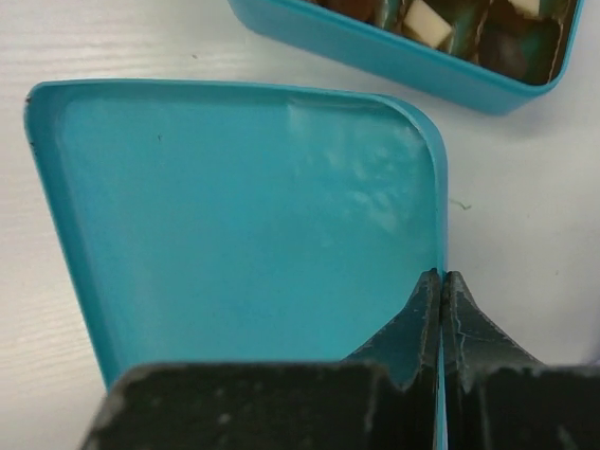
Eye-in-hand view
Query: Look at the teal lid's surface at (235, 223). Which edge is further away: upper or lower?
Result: lower
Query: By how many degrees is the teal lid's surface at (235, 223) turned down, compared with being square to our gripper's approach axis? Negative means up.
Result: -33
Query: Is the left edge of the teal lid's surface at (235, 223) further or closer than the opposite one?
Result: further
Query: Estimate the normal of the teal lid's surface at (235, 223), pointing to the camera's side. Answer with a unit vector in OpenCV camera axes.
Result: (-0.57, 0.29, -0.77)
